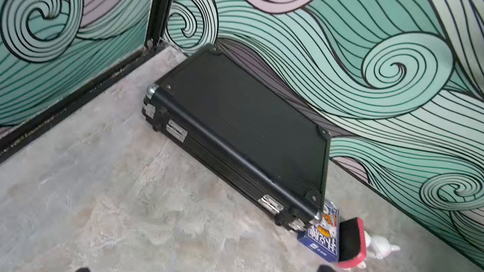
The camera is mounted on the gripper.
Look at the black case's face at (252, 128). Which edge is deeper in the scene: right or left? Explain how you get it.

Normal (right, down, forward): (0.50, -0.58, -0.65)
Result: The right edge.

